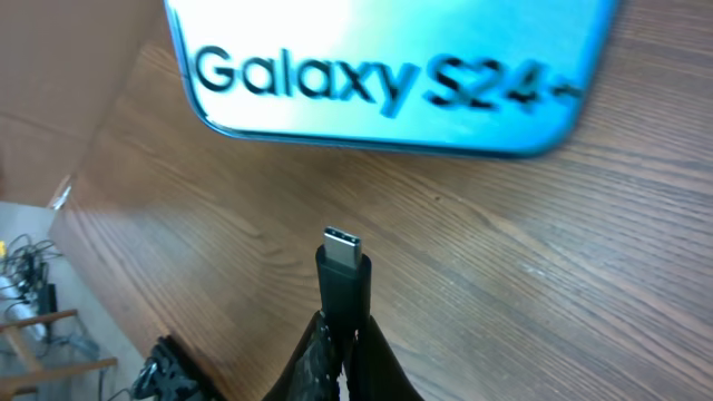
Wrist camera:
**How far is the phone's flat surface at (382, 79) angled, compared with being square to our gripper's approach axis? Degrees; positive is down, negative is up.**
7

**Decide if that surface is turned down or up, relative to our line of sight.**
down

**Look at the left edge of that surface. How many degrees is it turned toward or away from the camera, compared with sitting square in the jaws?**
5° away

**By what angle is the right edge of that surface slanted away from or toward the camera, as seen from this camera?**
2° toward

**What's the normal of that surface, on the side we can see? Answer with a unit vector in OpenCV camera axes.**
[-0.09, 0.52, -0.85]

